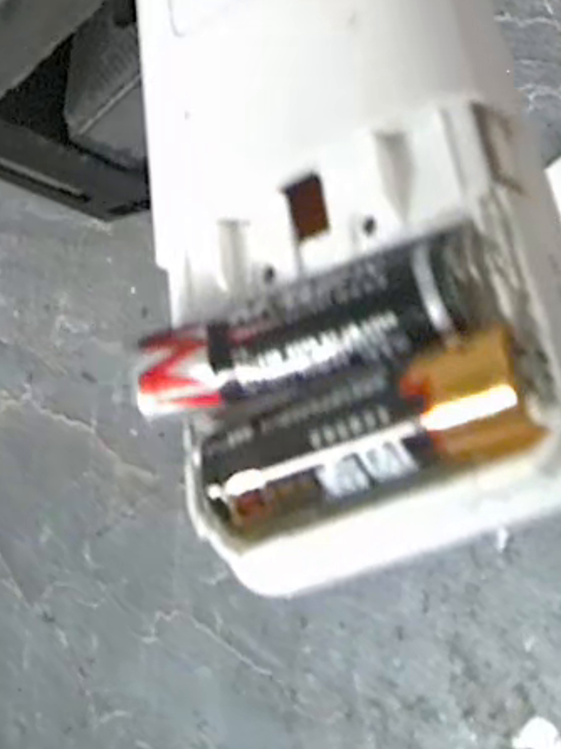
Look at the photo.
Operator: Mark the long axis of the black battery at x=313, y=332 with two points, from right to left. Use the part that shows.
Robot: x=491, y=269 and x=135, y=395
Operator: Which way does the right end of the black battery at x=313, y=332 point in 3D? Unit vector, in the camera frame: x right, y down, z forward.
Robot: [0.87, -0.27, -0.42]
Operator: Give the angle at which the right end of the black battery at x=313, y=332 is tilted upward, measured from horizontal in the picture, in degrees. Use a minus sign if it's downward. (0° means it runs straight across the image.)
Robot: 20
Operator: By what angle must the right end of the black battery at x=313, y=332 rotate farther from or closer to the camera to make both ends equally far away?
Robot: turn it 23° farther from the camera
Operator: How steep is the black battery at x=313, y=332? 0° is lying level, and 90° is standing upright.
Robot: 12°
